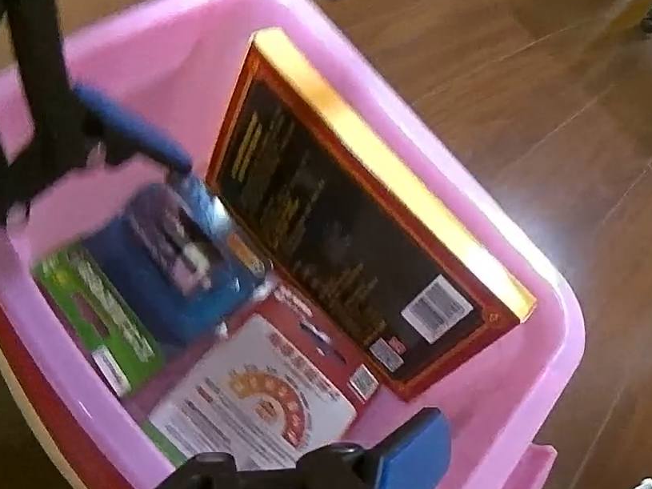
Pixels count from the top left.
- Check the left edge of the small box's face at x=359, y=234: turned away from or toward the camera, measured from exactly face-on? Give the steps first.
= Normal (right, down, forward): x=-0.63, y=0.49, z=-0.59
Result: away
